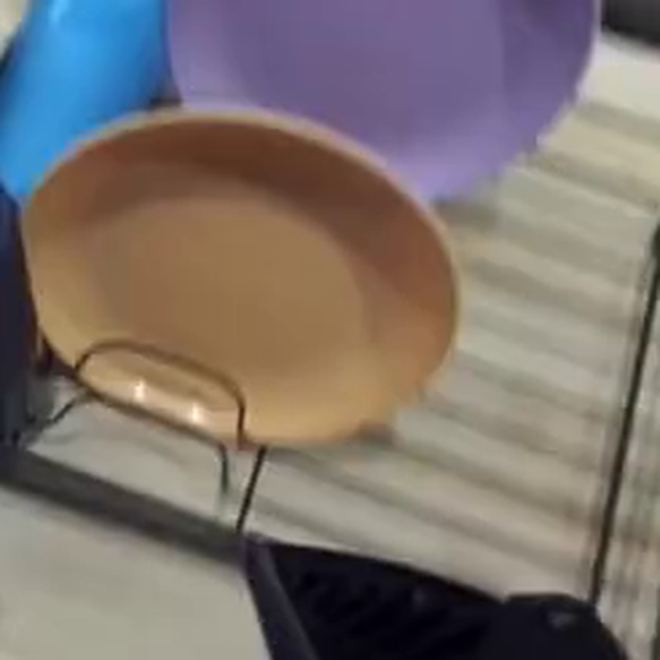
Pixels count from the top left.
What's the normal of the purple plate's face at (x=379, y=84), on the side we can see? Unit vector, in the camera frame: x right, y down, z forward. [-0.11, 0.62, -0.78]
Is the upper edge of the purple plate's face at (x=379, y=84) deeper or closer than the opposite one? closer
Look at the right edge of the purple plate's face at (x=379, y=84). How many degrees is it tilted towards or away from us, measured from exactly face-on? towards by 4°
